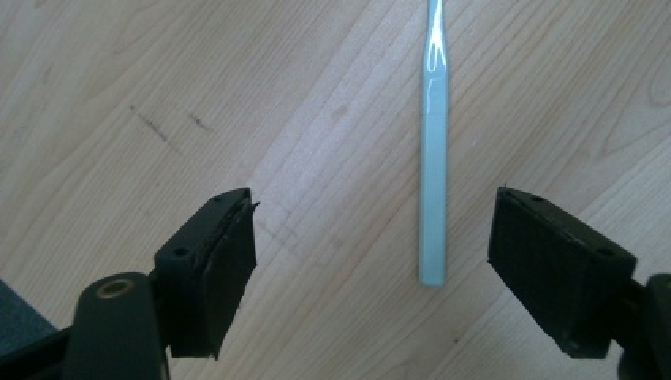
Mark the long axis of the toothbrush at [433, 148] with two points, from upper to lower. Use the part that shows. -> [435, 0] and [431, 285]
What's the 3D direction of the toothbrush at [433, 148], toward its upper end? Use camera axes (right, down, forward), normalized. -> (-0.01, -1.00, -0.07)
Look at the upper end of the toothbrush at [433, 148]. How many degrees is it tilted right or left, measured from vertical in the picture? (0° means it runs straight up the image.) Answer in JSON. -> {"direction": "right", "degrees": 1}
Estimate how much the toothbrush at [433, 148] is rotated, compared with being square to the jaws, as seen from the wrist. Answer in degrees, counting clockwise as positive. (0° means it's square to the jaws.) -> 0
